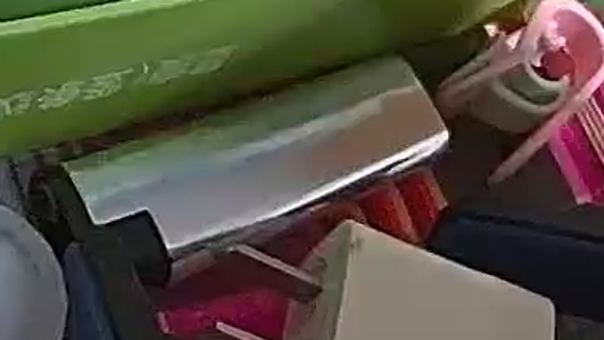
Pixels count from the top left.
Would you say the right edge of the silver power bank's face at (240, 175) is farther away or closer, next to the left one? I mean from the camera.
farther away
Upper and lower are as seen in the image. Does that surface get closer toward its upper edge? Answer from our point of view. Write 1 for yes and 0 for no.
0
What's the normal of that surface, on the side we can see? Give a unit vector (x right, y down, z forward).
[0.48, -0.47, -0.74]
